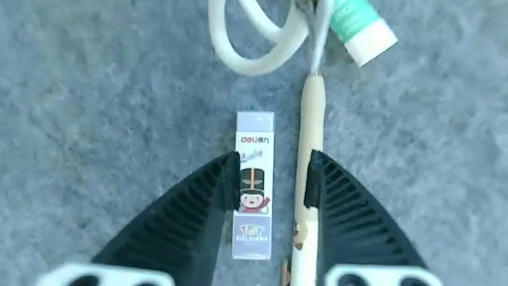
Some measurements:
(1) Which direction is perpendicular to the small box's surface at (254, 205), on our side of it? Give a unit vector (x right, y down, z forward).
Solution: (0.03, -0.06, -1.00)
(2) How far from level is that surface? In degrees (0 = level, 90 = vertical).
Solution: 6°
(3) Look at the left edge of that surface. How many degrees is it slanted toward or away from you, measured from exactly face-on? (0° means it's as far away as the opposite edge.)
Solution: Toward by 2°
